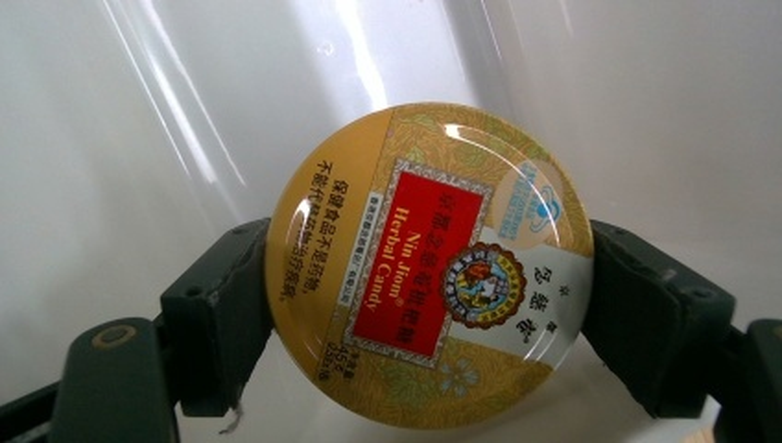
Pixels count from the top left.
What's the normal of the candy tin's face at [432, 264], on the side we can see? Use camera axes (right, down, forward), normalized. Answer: x=0.01, y=0.14, z=-0.99
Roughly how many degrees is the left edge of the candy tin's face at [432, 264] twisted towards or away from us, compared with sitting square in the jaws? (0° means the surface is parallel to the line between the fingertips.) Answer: 0 degrees
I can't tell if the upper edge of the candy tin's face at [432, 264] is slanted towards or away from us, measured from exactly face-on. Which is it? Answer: Towards us
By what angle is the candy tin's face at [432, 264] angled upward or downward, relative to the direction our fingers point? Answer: 10 degrees upward
